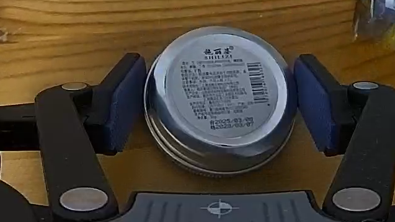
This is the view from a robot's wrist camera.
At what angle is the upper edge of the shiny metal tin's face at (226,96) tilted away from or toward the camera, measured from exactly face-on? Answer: 23 deg away from the camera
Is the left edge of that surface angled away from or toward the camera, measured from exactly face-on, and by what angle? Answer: 6 deg toward the camera
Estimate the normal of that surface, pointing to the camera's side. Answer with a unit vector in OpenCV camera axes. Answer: [0.04, -0.35, -0.93]
